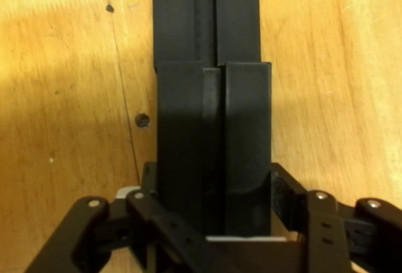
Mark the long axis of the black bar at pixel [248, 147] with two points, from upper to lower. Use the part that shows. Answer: [247, 61] and [248, 236]
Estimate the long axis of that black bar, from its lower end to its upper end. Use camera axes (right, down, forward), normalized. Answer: x=0.00, y=-1.00, z=0.04
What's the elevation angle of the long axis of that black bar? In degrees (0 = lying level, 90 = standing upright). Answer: 1 degree
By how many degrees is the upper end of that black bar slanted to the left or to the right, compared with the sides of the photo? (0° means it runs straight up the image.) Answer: 0 degrees
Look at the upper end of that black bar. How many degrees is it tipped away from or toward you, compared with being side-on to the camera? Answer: 0 degrees
